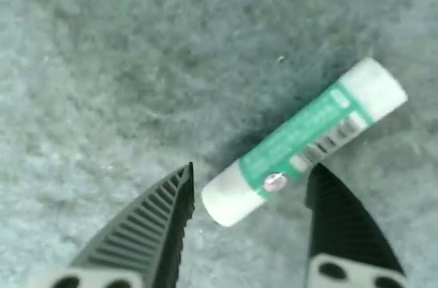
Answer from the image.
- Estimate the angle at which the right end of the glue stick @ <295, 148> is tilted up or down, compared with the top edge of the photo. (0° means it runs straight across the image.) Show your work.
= Ends: right <390, 74>; left <209, 214>
Result: up by 38°
